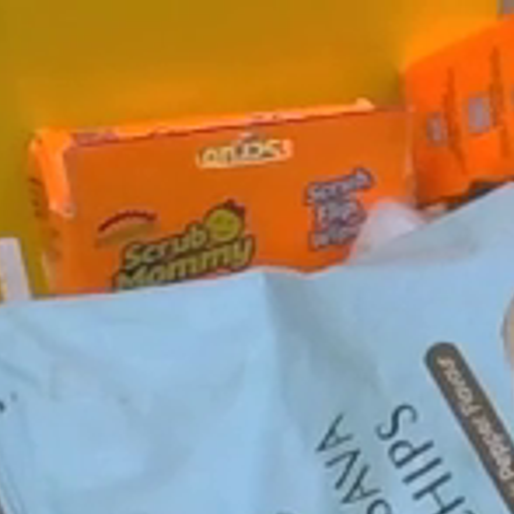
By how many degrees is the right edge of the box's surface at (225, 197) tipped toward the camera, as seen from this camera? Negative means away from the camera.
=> -14
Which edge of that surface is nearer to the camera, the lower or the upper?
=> upper
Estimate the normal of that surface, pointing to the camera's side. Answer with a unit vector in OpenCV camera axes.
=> x=0.24, y=0.38, z=-0.89
